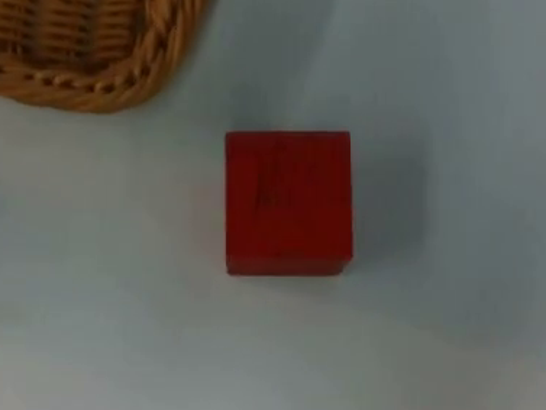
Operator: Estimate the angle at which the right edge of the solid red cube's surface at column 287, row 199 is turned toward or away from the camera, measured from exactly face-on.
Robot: away by 1 degree
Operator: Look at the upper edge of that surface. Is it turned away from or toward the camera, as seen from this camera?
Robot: away
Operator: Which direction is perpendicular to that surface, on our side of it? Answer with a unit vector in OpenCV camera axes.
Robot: [0.01, -0.23, -0.97]
